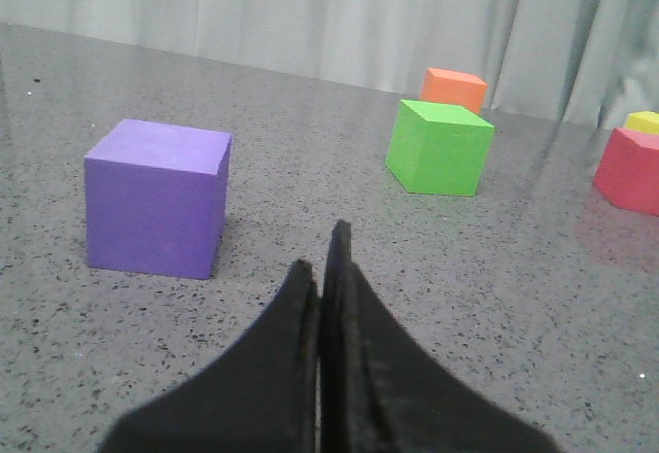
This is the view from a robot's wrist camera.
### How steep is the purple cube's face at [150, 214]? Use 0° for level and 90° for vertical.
90°

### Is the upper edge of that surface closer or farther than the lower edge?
Closer

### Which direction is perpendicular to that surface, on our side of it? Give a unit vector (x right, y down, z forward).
[0.07, 0.48, -0.87]

